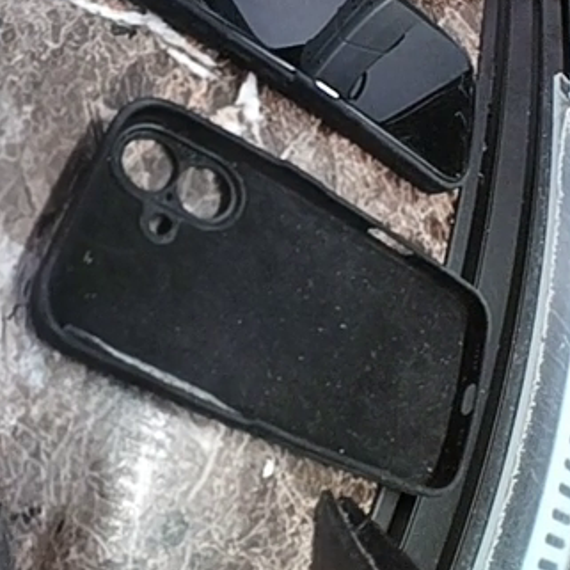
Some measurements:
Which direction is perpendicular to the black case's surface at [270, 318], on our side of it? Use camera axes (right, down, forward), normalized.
[0.55, -0.20, -0.81]
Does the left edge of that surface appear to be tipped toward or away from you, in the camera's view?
Toward
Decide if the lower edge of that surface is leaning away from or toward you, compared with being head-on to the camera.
Toward
